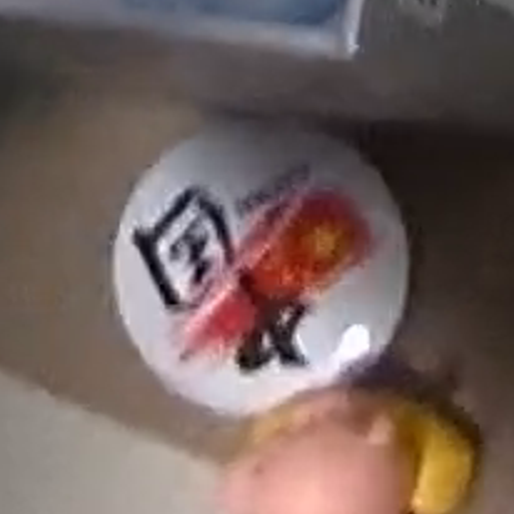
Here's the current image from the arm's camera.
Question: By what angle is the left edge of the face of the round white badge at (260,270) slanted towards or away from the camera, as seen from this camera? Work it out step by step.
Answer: Normal (right, down, forward): [-0.44, -0.02, -0.90]
Result: 26 deg away from the camera

